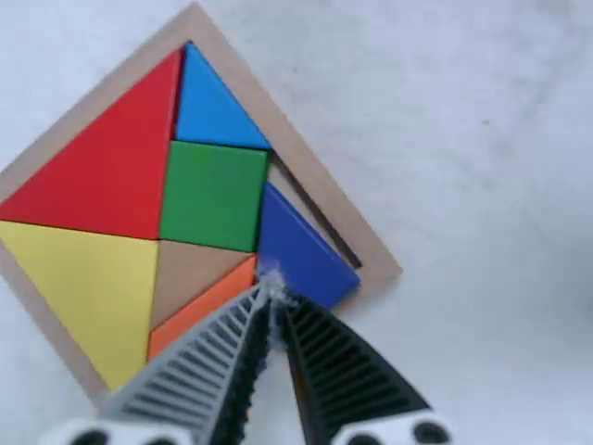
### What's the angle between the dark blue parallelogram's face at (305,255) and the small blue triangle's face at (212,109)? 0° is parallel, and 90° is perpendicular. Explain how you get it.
Normal (right, down, forward): x=-0.16, y=0.02, z=-0.99
Other normal: x=-0.15, y=0.01, z=-0.99
Result: 1 deg

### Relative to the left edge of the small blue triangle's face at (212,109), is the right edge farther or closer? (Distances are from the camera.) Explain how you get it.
Normal (right, down, forward): x=-0.15, y=0.01, z=-0.99
Result: closer

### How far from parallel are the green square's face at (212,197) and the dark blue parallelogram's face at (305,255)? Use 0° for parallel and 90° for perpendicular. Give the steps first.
Normal (right, down, forward): x=-0.15, y=0.05, z=-0.99
Other normal: x=-0.16, y=0.02, z=-0.99
Result: 2 deg

